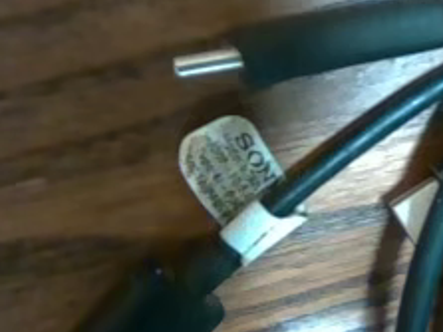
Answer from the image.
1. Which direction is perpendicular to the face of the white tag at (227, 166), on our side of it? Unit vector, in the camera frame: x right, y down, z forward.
[0.02, 0.28, -0.96]
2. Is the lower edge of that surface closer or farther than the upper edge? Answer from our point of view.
Farther.
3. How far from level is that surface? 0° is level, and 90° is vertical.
1°.
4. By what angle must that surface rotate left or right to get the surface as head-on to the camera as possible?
Turn it left by 2°.
